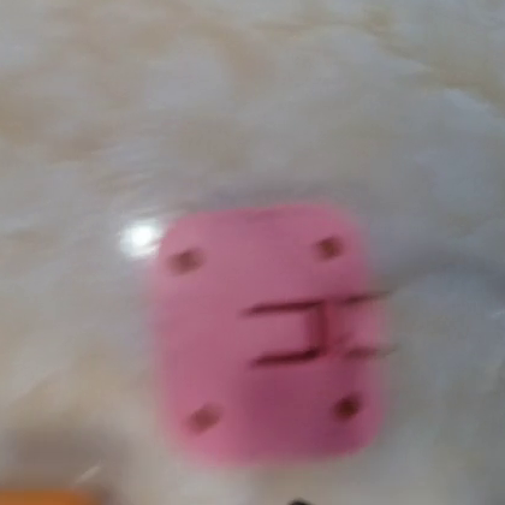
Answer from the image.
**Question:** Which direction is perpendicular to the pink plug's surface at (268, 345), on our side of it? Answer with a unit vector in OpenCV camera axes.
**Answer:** (0.03, -0.10, -0.99)

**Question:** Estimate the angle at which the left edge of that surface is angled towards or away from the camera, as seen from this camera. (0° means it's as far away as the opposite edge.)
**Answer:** towards by 3 degrees

